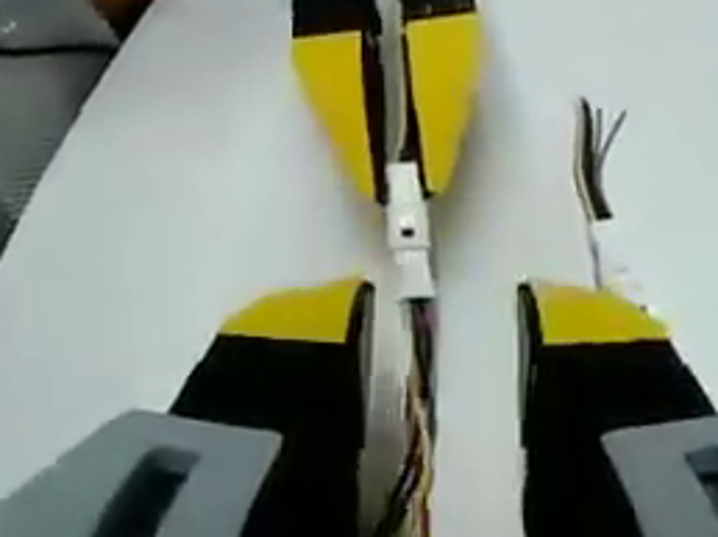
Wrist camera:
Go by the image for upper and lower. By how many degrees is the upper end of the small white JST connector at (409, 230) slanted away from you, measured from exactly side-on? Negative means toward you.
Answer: 7
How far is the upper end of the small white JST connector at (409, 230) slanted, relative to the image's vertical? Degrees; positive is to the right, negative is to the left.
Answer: -7
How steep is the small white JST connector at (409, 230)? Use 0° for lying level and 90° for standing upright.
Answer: 33°.
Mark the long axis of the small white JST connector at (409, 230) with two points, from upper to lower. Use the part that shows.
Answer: (401, 161) and (417, 298)
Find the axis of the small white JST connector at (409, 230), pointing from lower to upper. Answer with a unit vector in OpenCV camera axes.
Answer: x=-0.09, y=-0.99, z=0.06
